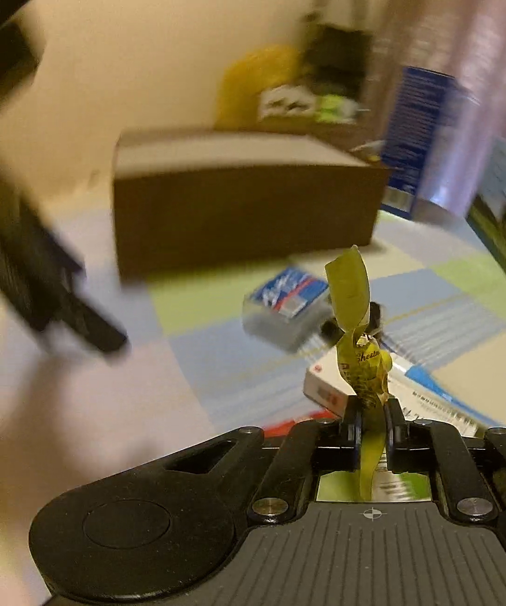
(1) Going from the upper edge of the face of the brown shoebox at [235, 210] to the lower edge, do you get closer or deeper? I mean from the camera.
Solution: Deeper
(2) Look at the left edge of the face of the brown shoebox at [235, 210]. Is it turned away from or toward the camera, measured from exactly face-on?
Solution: Toward the camera
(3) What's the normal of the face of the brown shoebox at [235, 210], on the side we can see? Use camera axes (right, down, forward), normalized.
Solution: (0.39, 0.56, -0.73)
